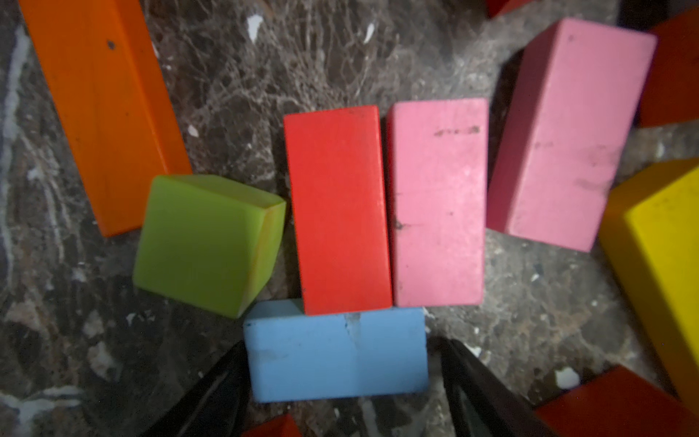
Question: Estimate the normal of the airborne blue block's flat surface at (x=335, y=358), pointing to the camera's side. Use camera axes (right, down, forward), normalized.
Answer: (-0.02, 0.14, -0.99)

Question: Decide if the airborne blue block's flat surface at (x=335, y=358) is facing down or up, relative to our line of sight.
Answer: down

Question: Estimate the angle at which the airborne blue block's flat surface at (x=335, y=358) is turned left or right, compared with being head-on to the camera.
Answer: 5° left

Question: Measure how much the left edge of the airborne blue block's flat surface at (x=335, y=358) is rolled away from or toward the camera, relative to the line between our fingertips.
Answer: 3° away from the camera

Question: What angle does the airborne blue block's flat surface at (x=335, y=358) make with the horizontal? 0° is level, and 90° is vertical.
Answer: 1°

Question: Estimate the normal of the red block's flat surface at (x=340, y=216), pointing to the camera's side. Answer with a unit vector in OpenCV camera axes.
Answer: (0.00, 0.15, -0.99)

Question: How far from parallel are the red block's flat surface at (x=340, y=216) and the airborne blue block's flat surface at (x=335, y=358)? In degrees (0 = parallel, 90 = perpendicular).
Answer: 2°

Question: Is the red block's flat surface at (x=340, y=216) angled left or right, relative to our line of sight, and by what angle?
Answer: 2° left

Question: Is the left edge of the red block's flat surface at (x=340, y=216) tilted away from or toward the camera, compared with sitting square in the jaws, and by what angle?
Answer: 1° away from the camera

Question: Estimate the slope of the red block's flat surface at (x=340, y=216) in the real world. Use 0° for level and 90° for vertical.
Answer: 1°

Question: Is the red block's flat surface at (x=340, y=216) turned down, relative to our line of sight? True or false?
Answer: true

